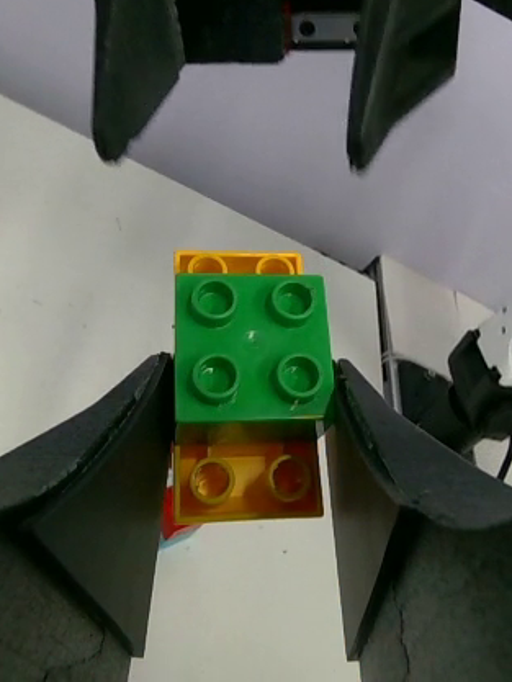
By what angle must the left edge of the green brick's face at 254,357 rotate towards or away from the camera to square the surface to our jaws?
Turn it away from the camera by 7°
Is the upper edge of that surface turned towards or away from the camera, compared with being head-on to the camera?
Away
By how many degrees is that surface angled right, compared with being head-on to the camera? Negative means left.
5
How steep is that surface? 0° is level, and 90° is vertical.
30°
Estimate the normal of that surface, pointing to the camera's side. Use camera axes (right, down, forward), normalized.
(0.09, -0.38, -0.92)
